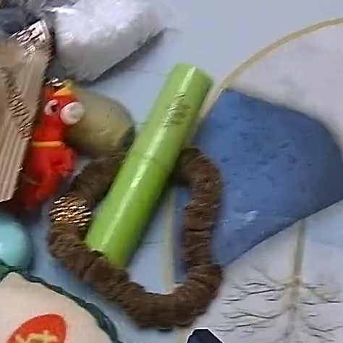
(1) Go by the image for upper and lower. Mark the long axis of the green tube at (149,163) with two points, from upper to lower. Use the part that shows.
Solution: (197,68) and (101,257)
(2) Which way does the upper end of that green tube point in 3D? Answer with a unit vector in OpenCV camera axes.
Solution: [0.44, -0.86, 0.25]
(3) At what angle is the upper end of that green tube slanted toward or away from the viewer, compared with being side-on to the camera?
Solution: 15° away.
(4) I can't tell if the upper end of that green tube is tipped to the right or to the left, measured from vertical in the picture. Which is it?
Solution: Right.
